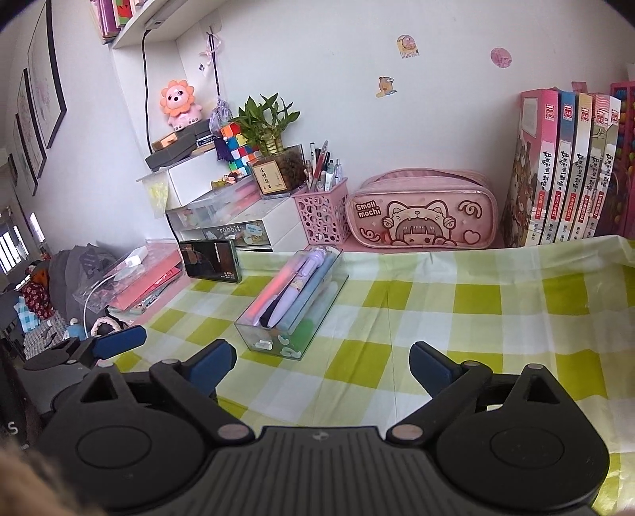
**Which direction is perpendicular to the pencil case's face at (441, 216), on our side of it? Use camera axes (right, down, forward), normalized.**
(-0.37, 0.48, -0.80)

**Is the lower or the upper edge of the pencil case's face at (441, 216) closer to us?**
the upper edge

